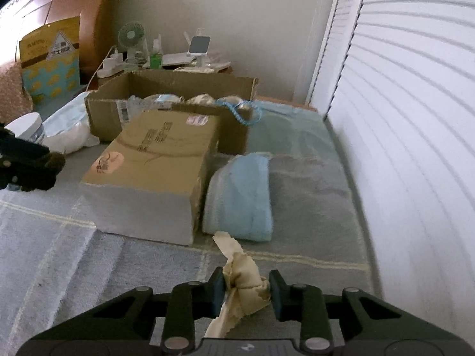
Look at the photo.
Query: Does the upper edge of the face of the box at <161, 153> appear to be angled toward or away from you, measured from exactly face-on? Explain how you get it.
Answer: Normal (right, down, forward): x=0.13, y=-0.75, z=-0.65
Result: away
